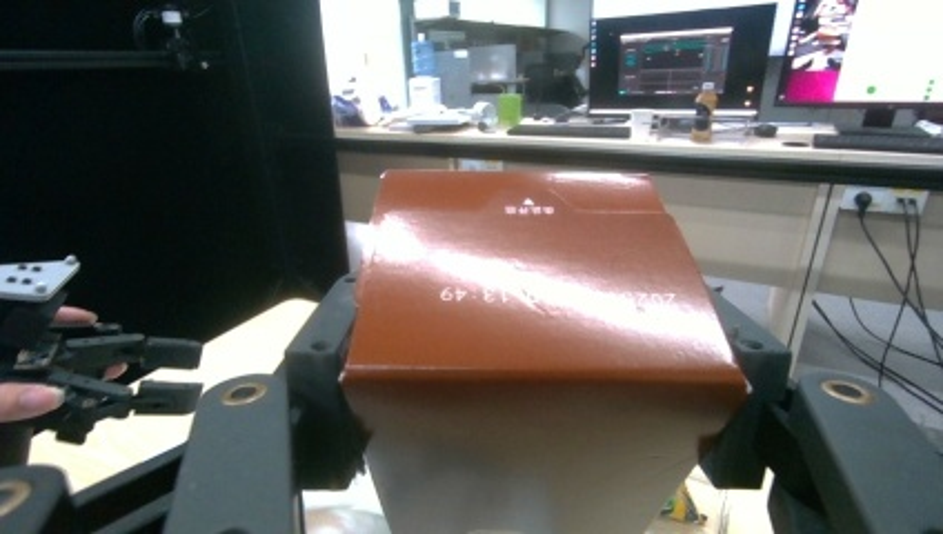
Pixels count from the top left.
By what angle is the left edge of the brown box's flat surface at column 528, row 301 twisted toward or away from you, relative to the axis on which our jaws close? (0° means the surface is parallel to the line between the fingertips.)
0 deg
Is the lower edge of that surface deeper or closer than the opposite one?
closer
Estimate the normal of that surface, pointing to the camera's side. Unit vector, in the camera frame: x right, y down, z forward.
(0.00, -0.72, -0.70)
